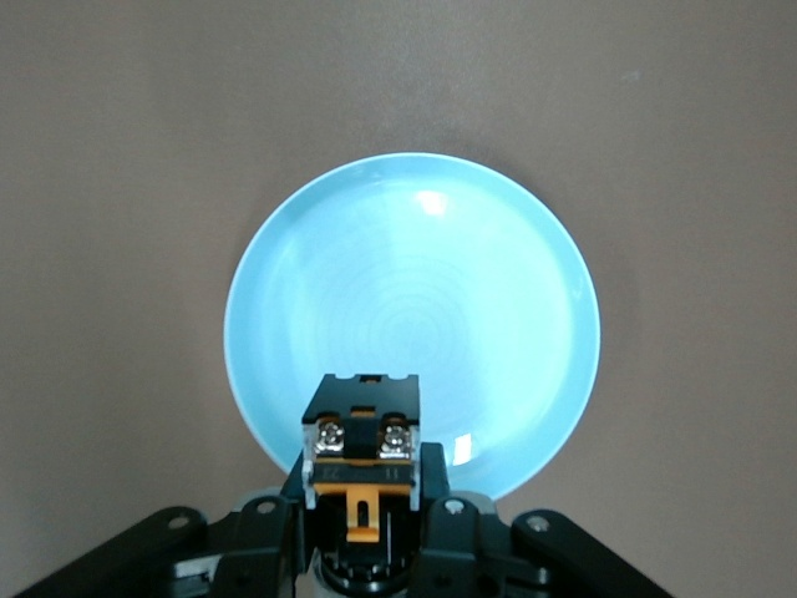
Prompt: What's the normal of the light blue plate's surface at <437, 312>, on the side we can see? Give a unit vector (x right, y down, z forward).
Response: x=-0.02, y=0.15, z=-0.99

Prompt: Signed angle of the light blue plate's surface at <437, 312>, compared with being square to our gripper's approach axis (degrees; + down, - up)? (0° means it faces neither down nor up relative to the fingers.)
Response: 4

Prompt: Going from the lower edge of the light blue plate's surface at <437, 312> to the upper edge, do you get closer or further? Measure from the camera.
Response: Closer.

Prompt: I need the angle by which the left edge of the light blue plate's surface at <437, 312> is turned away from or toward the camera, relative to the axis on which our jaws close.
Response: Away from the camera by 1°.

